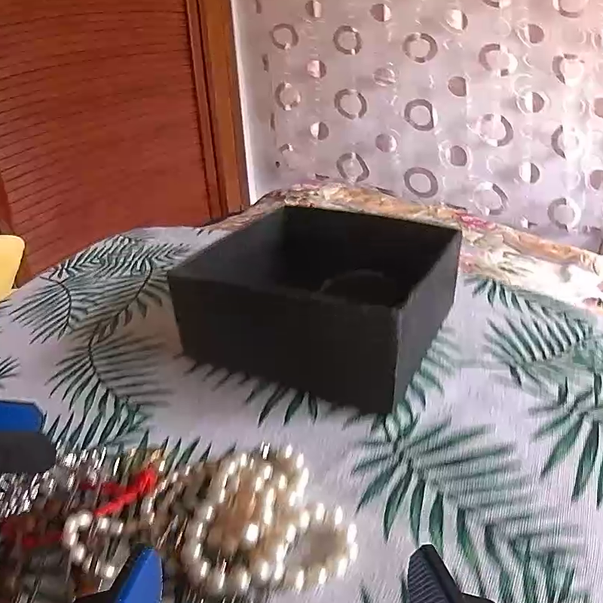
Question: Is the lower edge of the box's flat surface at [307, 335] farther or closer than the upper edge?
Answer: farther

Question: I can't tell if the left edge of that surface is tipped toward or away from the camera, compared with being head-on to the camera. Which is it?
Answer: away

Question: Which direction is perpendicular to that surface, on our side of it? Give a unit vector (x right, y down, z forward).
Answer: x=-0.48, y=0.44, z=-0.76

